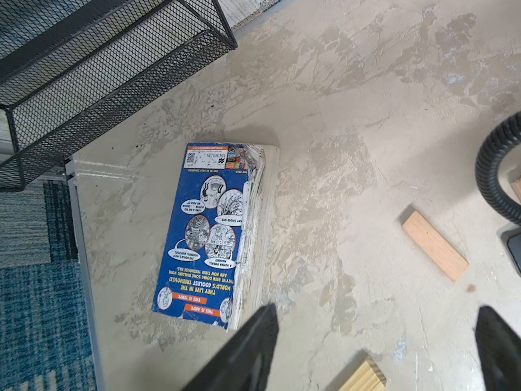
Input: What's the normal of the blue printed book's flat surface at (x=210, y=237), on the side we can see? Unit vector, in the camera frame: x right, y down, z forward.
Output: x=-0.61, y=-0.08, z=-0.79
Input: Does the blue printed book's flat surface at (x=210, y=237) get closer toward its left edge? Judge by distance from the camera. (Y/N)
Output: N
